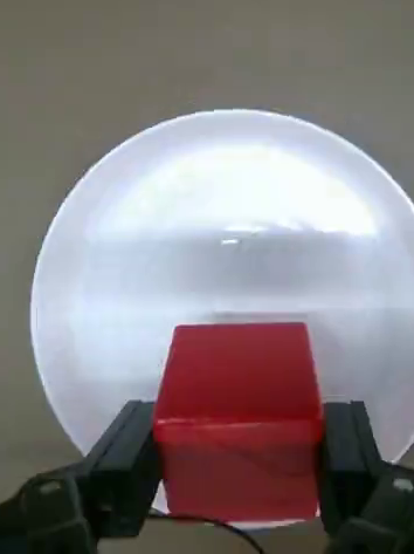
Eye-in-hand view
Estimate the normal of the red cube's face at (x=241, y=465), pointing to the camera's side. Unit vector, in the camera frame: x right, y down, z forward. x=-0.13, y=0.39, z=-0.91
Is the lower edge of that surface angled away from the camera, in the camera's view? yes
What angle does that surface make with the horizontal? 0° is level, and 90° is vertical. 20°
